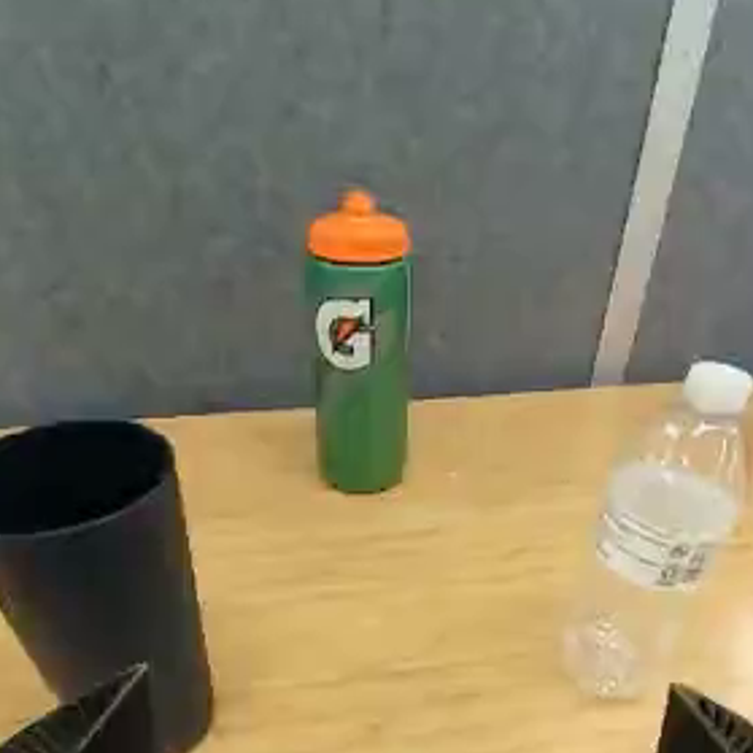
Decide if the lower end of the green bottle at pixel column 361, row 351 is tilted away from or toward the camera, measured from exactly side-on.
Away.
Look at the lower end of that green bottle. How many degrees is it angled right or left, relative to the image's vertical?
1° right.
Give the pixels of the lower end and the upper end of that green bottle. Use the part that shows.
column 363, row 492 and column 358, row 190
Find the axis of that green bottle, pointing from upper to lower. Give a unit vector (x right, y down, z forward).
x=0.00, y=0.92, z=0.40
